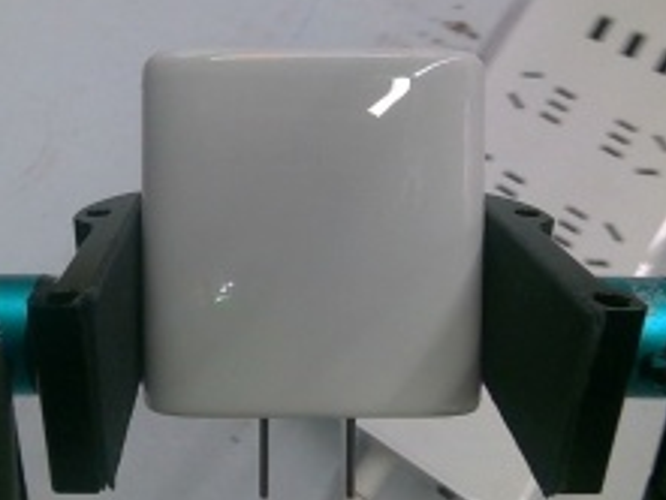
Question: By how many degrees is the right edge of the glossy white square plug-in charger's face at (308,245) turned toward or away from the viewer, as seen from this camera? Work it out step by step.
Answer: Normal (right, down, forward): (0.10, 0.06, -0.99)
Result: 4° away

